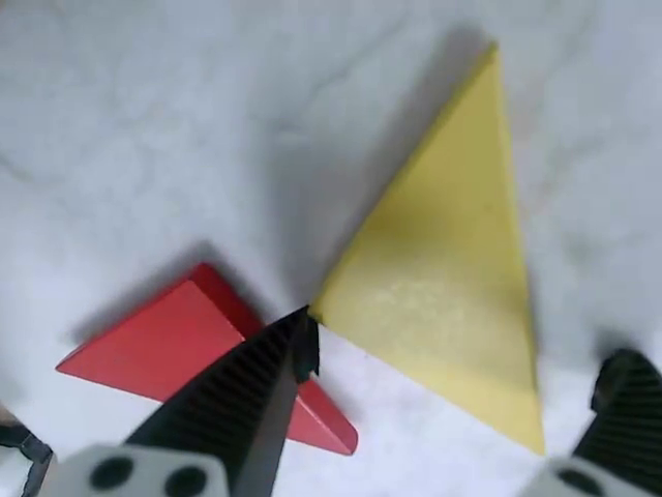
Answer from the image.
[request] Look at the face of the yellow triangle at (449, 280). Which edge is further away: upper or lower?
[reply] Lower
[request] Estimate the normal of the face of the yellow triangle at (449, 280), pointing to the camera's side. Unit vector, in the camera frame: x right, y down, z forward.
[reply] [-0.24, 0.51, -0.83]
